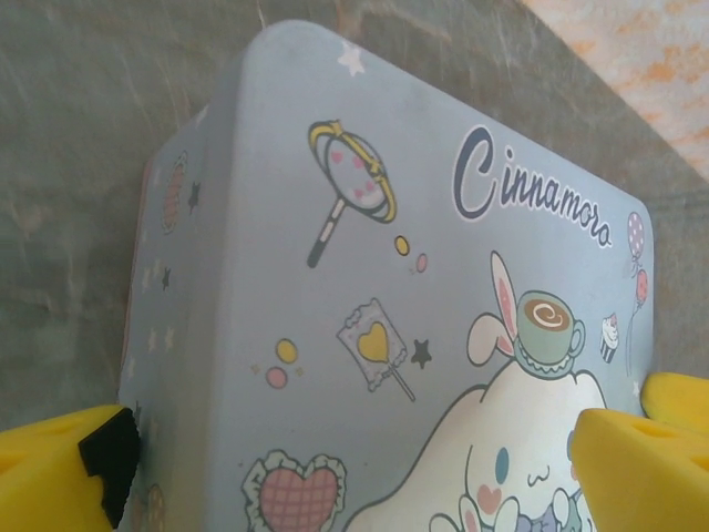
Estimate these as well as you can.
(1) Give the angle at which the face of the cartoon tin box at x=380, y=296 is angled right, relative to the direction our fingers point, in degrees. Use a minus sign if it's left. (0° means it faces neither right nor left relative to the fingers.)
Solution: 41
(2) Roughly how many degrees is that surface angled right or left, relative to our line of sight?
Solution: right by 40°
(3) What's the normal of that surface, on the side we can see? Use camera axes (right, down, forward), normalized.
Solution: [0.59, -0.04, -0.80]
